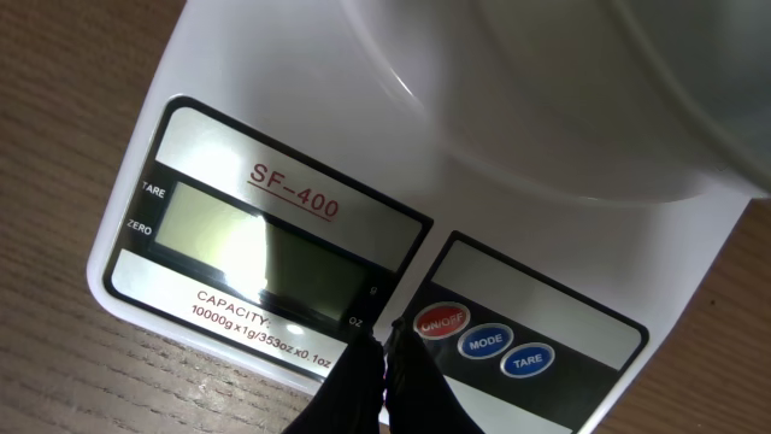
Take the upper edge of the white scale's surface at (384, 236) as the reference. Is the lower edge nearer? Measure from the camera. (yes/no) No.
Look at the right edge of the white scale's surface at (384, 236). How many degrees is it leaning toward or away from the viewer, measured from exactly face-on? Away from the viewer by 3 degrees.
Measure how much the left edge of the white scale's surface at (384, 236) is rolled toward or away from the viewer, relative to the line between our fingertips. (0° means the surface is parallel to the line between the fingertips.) Toward the viewer by 4 degrees.
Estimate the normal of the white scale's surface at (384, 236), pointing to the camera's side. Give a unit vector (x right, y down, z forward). (0.06, 0.25, -0.97)
